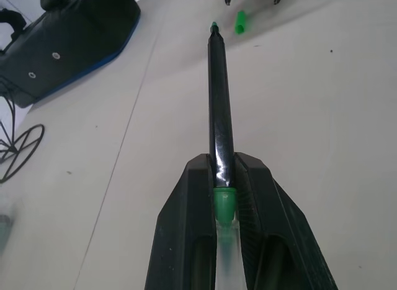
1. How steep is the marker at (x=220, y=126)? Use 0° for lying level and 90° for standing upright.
7 degrees
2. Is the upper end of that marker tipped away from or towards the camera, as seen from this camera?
away from the camera
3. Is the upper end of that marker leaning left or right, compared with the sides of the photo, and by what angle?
3 degrees left
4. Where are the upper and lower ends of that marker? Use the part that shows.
(x=214, y=22) and (x=226, y=226)
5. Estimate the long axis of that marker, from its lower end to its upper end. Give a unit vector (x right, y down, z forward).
x=0.00, y=-0.86, z=0.51
